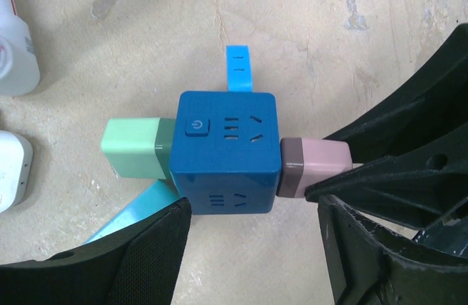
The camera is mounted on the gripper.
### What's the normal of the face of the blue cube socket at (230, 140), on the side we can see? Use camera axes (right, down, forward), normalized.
(0.01, -0.53, -0.85)

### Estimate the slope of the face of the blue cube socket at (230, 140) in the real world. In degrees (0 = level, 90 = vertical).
33°

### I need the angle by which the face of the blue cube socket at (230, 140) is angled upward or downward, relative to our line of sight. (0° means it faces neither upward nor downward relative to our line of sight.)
35° up

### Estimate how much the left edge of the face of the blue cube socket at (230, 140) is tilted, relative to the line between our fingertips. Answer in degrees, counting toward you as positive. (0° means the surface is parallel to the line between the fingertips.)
7

